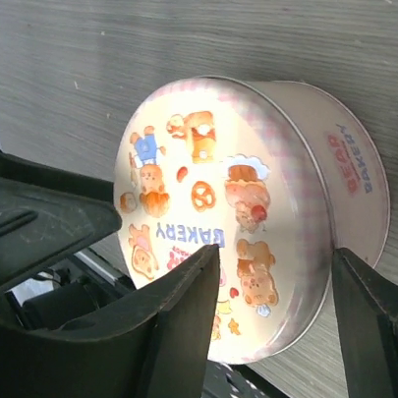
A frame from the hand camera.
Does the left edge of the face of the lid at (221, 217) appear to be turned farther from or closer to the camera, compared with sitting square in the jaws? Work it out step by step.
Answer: Normal (right, down, forward): x=-0.73, y=0.15, z=-0.66
Line between the fingertips: x=0.98, y=0.00, z=-0.21
Result: farther from the camera
